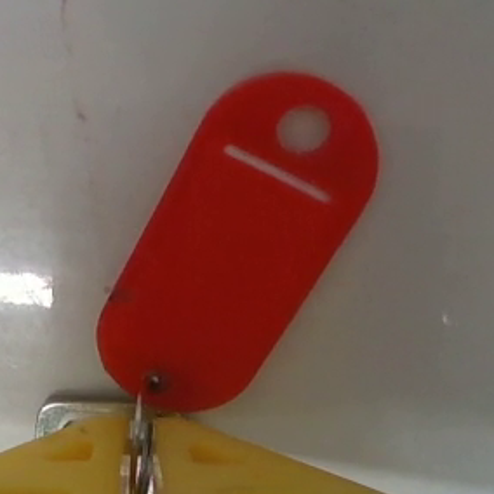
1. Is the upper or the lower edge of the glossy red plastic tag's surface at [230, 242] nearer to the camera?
upper
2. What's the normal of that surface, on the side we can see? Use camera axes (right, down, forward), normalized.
x=-0.03, y=0.37, z=-0.93
